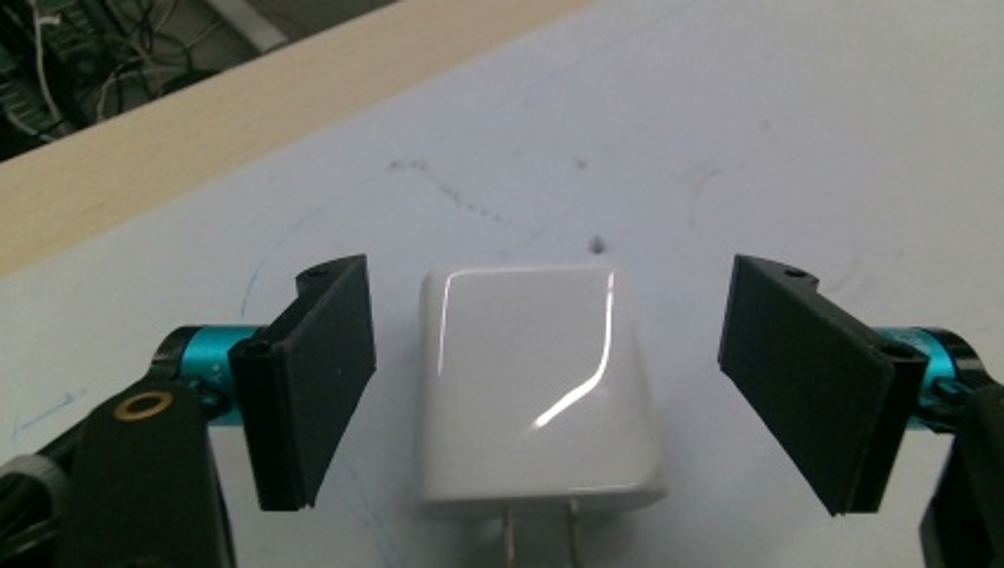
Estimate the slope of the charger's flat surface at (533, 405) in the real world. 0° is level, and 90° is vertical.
1°
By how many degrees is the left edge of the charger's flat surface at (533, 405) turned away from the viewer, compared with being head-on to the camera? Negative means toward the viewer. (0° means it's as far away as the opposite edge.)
-4
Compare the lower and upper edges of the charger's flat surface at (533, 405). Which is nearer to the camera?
The lower edge
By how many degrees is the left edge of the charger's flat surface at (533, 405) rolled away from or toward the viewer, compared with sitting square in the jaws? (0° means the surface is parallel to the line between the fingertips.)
Toward the viewer by 1°
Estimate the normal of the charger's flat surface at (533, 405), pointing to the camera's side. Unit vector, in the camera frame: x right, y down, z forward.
x=0.02, y=-0.50, z=-0.87
